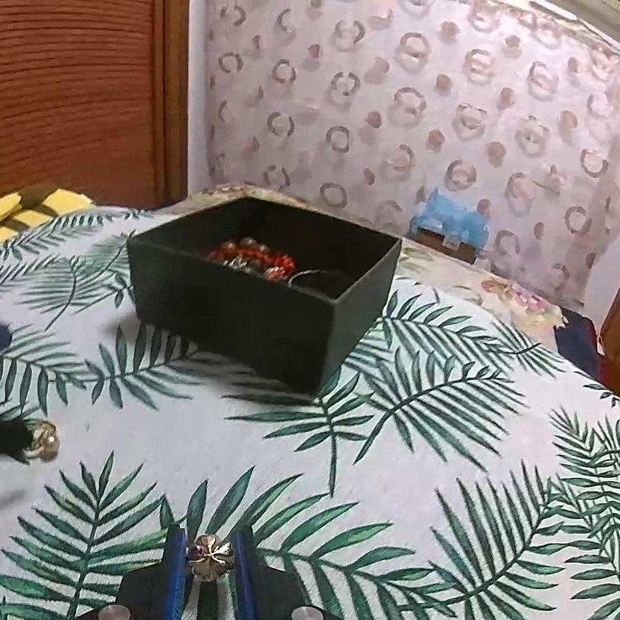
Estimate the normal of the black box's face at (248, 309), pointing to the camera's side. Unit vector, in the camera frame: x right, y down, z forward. (-0.43, 0.40, -0.81)
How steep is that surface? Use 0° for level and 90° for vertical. 89°
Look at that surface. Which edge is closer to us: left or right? right
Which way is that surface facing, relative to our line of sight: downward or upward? down
